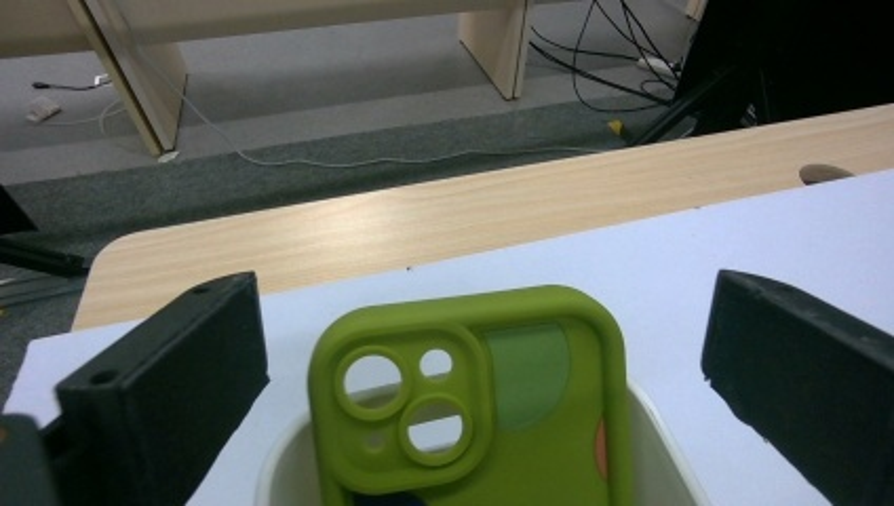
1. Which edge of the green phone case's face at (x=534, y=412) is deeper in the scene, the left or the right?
Right.
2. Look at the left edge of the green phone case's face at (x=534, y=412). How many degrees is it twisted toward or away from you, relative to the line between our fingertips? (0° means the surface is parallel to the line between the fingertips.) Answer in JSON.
{"direction": "toward", "degrees": 8}
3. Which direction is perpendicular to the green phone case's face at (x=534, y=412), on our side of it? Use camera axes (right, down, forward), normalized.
[0.14, 0.07, -0.99]
